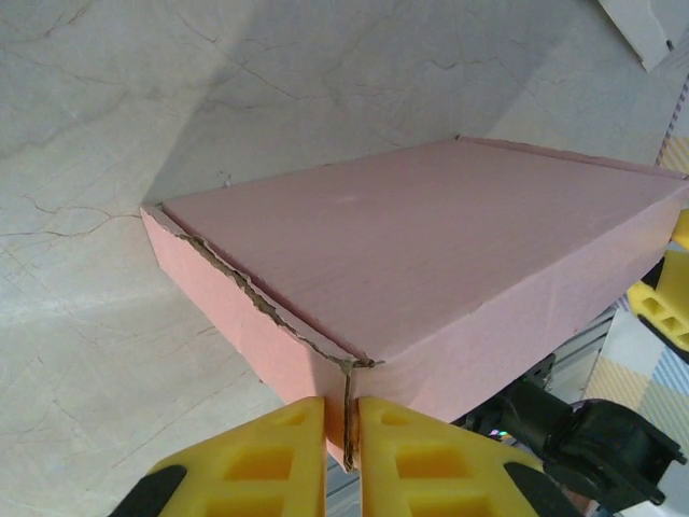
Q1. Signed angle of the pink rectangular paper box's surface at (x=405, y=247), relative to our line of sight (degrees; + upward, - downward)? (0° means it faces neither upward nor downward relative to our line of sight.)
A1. 64

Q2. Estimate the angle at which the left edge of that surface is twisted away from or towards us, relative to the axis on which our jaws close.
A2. 0 deg

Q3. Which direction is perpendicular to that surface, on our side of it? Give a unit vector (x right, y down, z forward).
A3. (-0.01, -0.88, -0.47)

